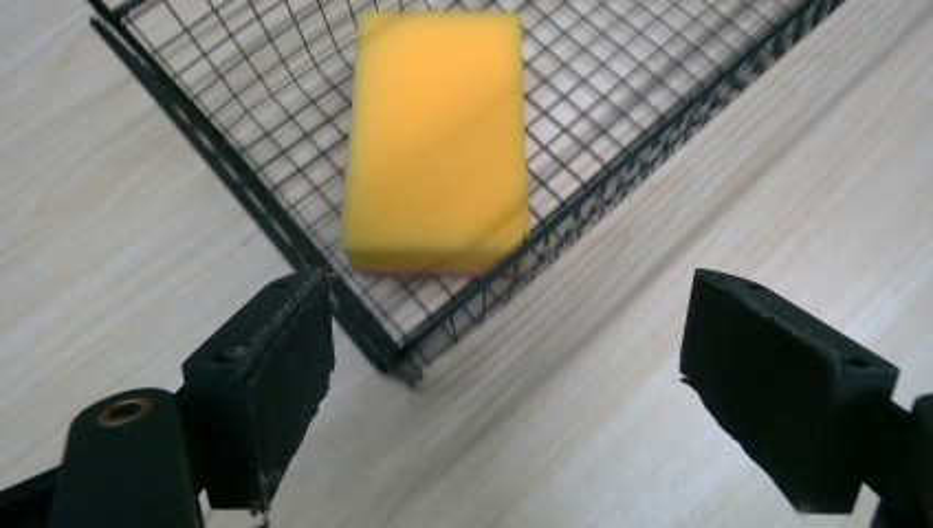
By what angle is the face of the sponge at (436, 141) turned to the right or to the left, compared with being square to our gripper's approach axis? 0 degrees
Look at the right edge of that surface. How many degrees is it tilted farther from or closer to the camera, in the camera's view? closer by 4 degrees
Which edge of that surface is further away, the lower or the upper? upper
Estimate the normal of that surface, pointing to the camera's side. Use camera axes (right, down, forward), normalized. (-0.01, -0.29, -0.96)
